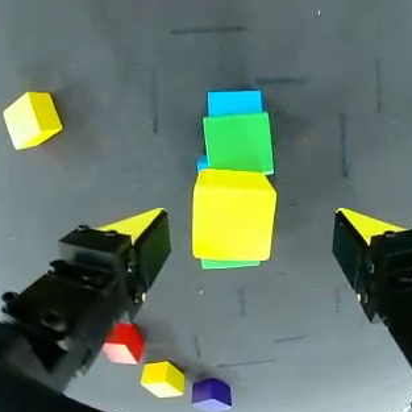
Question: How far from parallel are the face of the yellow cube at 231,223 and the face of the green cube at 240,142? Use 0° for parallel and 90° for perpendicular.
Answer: 2 degrees

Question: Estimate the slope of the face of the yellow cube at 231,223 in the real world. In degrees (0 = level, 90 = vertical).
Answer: 2 degrees

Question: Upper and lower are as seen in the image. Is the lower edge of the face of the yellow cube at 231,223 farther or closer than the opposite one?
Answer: farther

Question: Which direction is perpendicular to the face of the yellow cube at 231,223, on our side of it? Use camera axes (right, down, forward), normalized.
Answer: [-0.08, 0.37, -0.93]

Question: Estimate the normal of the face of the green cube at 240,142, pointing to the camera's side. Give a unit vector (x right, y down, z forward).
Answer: [-0.04, 0.36, -0.93]

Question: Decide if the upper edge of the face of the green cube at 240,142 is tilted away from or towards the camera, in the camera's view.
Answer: towards the camera

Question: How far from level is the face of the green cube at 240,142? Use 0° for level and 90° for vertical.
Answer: 2 degrees

